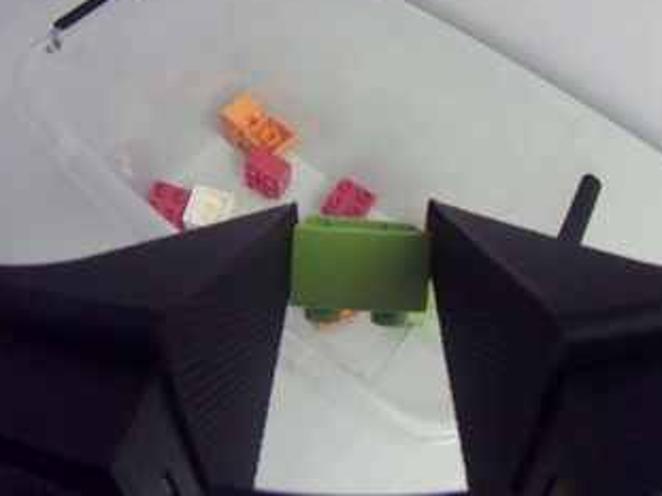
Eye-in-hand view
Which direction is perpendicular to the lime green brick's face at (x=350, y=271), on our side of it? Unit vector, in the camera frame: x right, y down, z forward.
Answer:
(-0.04, 0.28, -0.96)
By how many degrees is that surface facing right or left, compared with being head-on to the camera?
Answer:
0°
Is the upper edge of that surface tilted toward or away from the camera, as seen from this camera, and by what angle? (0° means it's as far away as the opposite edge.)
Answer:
19° toward
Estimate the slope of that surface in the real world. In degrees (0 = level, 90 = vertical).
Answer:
38°
